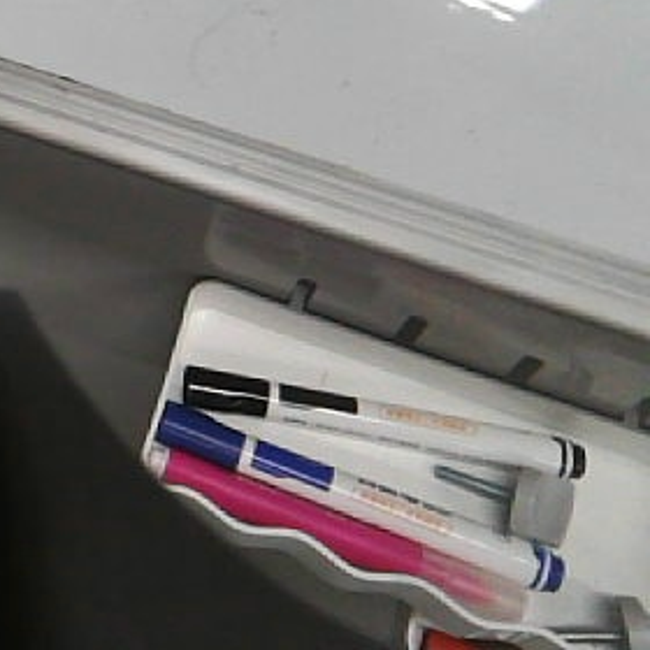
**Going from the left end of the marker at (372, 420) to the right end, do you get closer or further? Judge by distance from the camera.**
Further

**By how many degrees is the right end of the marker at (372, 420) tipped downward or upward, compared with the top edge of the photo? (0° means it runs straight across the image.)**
11° down

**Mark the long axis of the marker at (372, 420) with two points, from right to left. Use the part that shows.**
(586, 461) and (183, 382)

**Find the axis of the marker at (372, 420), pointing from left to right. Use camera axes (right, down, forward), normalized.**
x=0.97, y=0.15, z=0.19

